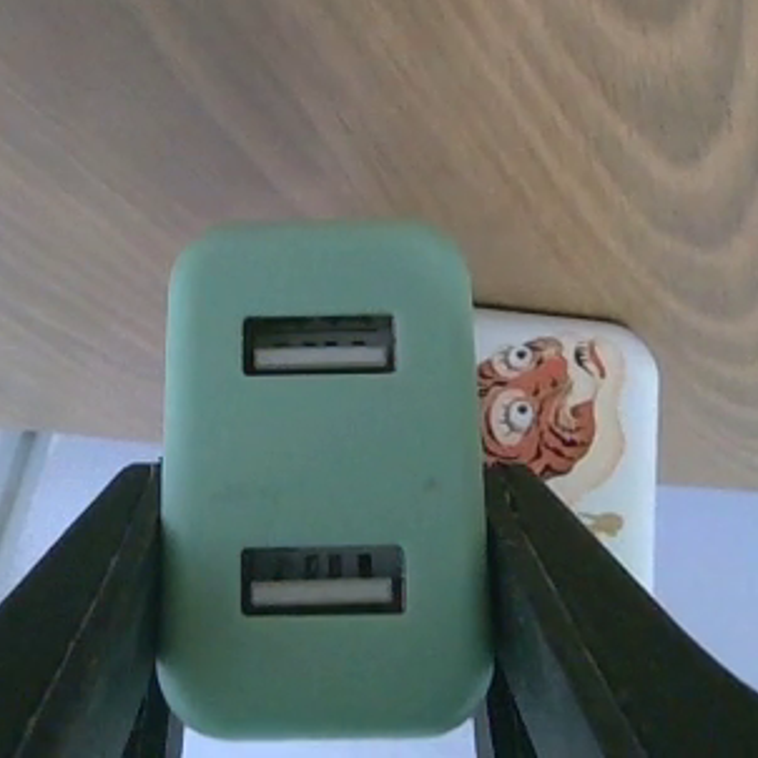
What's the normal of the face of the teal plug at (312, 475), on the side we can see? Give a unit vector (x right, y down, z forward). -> (0.02, -0.16, -0.99)
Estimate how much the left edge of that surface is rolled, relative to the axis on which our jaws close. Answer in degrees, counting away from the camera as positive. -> 1
